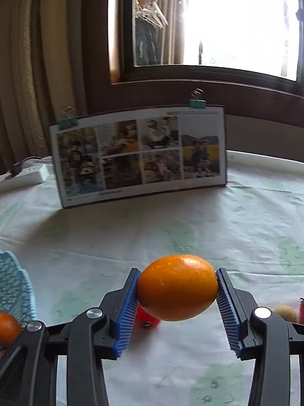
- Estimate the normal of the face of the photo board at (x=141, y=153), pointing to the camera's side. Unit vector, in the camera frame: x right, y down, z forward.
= x=0.11, y=0.29, z=-0.95
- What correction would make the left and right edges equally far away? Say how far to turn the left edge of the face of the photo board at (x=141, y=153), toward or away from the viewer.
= turn it away from the viewer by 3 deg
